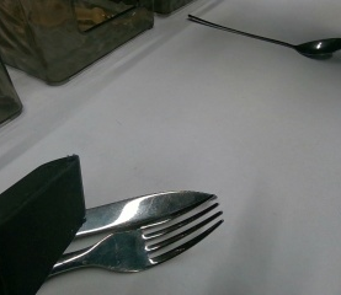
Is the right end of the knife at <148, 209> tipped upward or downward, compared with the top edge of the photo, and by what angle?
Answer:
13° upward
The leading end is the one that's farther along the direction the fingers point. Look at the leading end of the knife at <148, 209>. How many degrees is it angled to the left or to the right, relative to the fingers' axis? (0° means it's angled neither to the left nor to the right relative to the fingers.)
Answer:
72° to the right
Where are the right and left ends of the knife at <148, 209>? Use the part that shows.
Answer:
<215, 194> and <75, 227>
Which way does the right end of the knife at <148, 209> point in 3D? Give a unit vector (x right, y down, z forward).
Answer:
(0.97, -0.17, 0.19)
